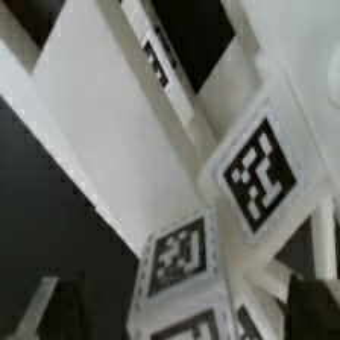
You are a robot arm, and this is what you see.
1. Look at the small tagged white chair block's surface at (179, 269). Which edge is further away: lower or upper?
Upper.
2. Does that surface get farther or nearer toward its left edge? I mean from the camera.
Farther.
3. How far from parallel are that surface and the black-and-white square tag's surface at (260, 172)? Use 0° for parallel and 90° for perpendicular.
89 deg.
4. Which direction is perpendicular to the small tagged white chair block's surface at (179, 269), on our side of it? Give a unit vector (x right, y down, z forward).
[-0.33, -0.88, -0.34]
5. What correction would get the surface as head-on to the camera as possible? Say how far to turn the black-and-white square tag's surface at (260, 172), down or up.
Turn it 23 deg up.
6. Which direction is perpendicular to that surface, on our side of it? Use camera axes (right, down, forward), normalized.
[-0.09, 0.37, -0.92]
